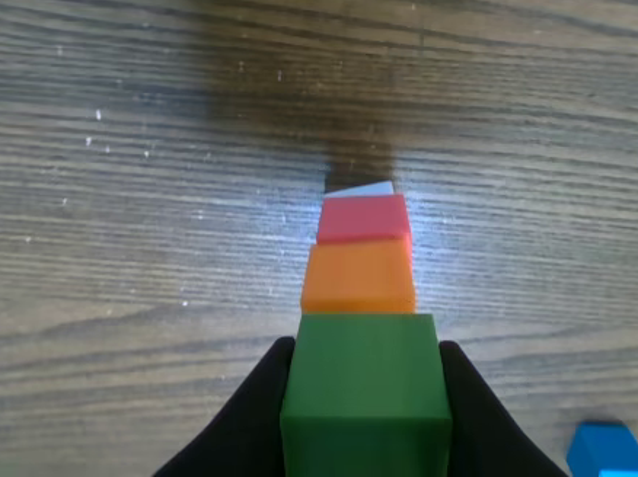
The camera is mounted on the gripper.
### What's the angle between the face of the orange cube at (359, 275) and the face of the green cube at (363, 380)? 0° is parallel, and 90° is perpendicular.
3 deg

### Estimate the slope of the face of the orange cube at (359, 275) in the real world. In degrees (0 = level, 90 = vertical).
84 deg

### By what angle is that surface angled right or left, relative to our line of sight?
5 deg left

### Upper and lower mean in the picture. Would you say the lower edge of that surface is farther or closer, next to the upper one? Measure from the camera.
closer

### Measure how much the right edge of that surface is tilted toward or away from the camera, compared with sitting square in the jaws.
0 deg

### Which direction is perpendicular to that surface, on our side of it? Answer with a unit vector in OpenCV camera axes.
(-0.09, -0.85, -0.52)

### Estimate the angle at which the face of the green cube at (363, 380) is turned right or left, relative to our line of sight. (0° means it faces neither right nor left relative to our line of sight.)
2 deg left

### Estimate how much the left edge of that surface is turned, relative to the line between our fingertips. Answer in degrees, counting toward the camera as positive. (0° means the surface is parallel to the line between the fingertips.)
1

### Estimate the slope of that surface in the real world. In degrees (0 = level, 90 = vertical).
87 deg

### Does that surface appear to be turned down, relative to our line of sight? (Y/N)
N

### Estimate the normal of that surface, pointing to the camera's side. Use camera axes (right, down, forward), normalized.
(-0.07, -0.87, -0.49)

